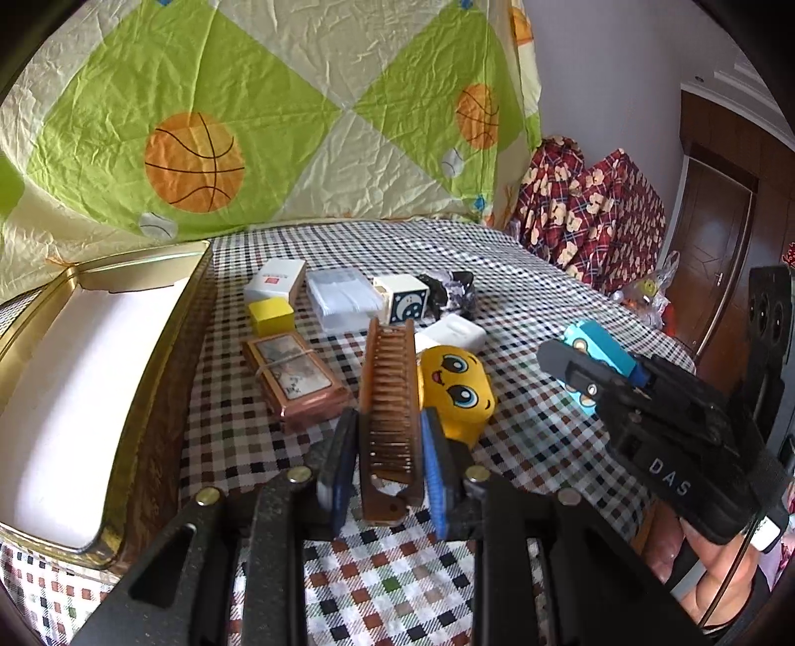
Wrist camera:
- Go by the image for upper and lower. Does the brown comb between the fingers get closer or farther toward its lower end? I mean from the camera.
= Closer
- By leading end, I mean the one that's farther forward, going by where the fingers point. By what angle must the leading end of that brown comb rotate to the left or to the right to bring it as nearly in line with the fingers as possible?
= 0 degrees
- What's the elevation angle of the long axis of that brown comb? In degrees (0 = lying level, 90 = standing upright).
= 16 degrees
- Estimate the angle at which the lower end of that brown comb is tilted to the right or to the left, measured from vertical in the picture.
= Right by 1 degree
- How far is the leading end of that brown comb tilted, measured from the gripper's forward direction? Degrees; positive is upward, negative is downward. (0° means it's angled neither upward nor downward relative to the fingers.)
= 35
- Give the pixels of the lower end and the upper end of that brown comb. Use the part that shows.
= (x=390, y=524) and (x=388, y=318)
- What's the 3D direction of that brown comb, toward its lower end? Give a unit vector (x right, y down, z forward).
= (0.03, 0.74, -0.68)
